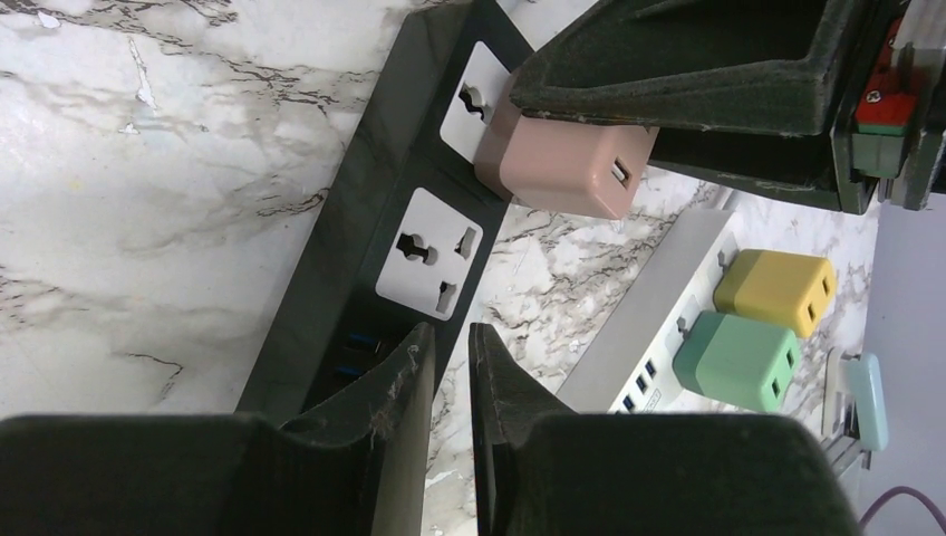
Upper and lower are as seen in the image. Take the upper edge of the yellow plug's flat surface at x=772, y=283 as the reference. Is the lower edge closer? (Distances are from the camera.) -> Yes
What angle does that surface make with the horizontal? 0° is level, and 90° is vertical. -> 89 deg
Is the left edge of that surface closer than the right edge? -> No
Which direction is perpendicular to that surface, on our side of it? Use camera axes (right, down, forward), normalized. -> [-0.56, -0.66, -0.49]
